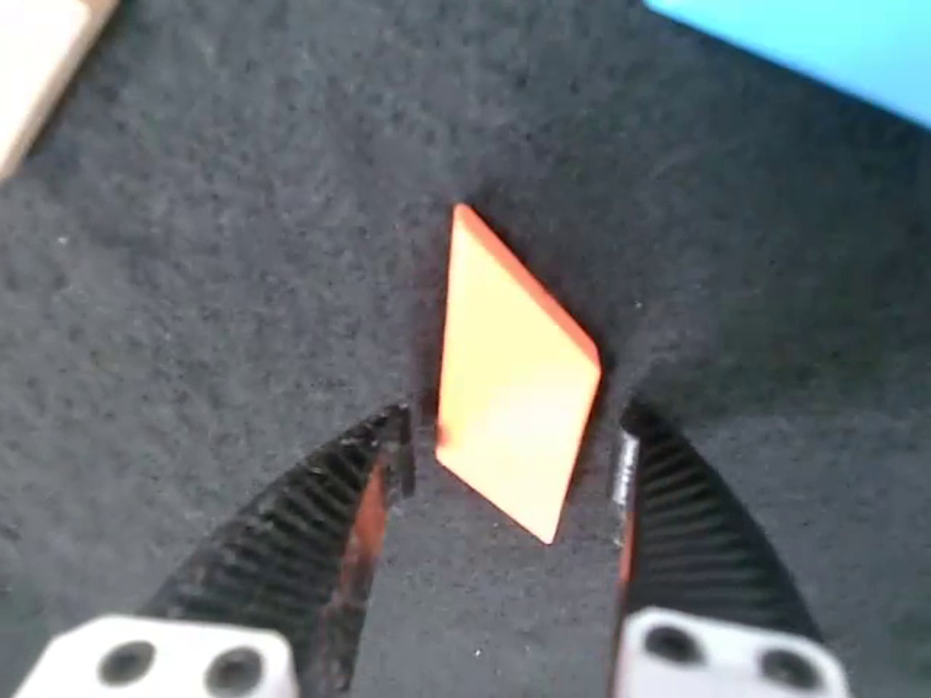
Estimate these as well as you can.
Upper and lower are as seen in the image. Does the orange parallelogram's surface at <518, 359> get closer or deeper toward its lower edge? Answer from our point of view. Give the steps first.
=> Normal (right, down, forward): (-0.16, 0.61, -0.78)
Result: Deeper
